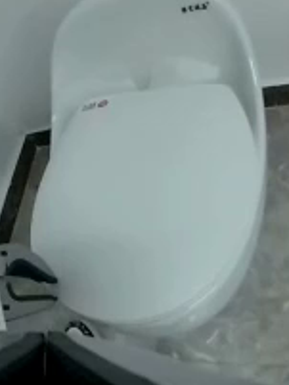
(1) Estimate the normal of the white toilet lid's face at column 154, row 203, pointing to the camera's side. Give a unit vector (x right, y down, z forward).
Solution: [-0.22, -0.42, -0.88]
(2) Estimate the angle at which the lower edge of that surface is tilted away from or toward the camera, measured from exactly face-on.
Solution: 23 degrees toward.
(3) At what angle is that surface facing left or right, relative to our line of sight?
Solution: 12 degrees left.
